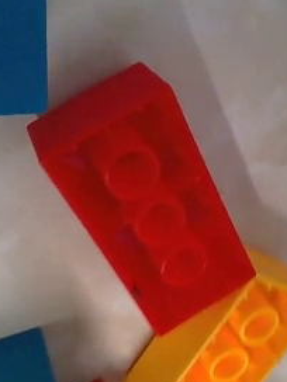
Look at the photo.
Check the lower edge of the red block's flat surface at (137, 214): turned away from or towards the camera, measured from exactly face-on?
Away
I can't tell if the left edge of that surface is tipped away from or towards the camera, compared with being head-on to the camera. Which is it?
Towards
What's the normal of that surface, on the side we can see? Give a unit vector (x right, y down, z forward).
[0.37, 0.45, -0.81]
